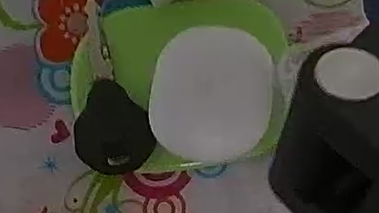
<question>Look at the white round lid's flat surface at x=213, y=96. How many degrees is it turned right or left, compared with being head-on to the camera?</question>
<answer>8° right.</answer>
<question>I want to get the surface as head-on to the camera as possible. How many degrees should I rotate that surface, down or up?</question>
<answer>Turn it 3° down.</answer>
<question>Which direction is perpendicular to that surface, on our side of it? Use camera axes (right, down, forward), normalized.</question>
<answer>(0.10, -0.03, -1.00)</answer>
